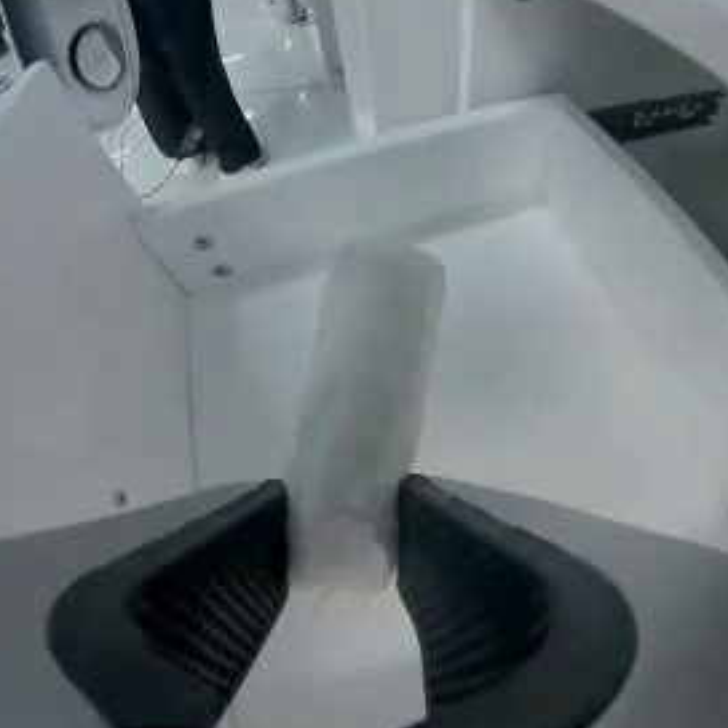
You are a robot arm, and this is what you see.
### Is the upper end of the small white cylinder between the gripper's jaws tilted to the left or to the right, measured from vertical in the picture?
right

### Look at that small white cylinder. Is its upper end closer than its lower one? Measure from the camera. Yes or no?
yes

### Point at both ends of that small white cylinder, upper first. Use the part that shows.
column 390, row 241 and column 328, row 599

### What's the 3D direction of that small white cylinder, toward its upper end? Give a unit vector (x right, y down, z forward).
[0.16, -0.98, -0.10]

